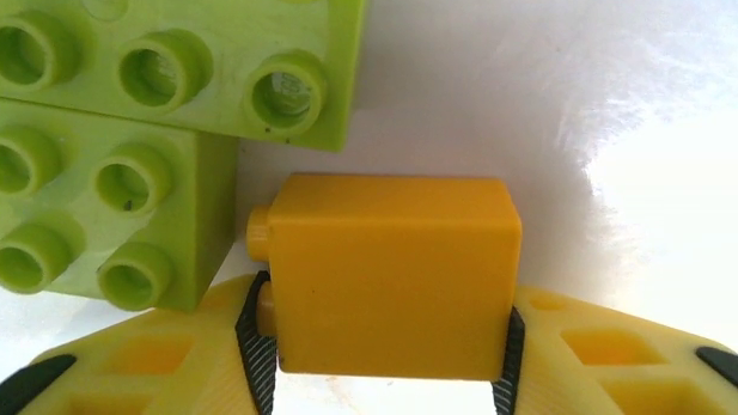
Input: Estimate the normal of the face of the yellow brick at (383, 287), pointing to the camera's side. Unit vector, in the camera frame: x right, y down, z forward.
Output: (-0.06, 0.47, -0.88)
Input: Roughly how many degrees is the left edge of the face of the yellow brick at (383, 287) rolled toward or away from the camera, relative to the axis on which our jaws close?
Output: 2 degrees away from the camera
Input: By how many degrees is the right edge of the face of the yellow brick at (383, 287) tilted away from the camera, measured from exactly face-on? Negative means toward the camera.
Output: -2
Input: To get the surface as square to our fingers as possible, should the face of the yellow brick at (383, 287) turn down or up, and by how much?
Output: turn it 8 degrees down
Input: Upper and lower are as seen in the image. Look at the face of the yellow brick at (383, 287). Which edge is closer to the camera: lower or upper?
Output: the upper edge
